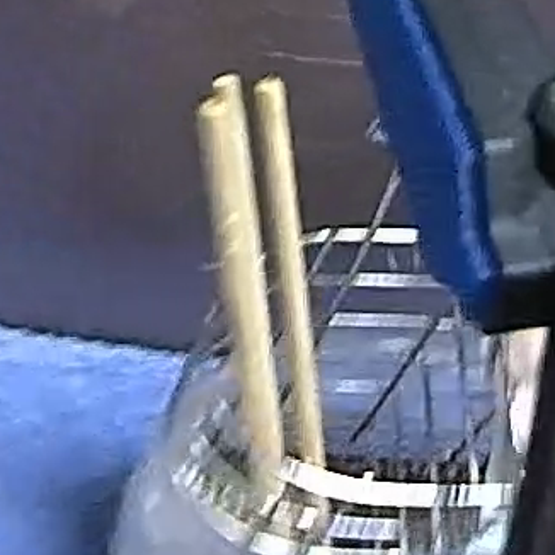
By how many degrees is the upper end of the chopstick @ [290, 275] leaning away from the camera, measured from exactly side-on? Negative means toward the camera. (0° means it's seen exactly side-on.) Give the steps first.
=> Ends: upper [266, 76]; lower [311, 470]
Axis, lower to upper (right, down, forward): x=-0.11, y=-0.91, z=-0.41
Result: -25
